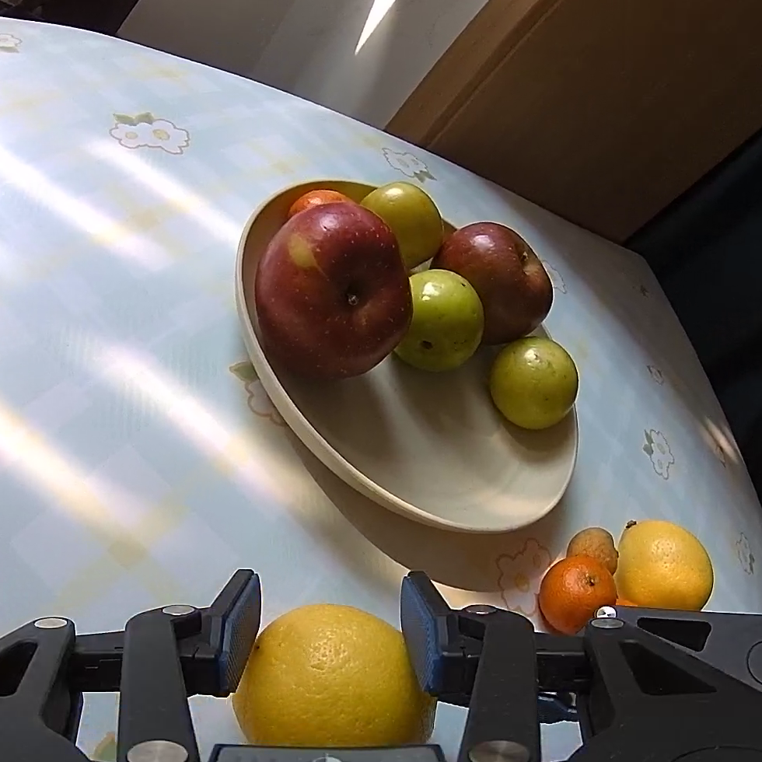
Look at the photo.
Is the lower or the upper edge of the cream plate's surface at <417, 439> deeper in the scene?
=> the upper edge
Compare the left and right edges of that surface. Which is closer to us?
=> the left edge
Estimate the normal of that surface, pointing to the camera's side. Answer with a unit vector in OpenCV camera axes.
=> (0.56, -0.51, -0.66)
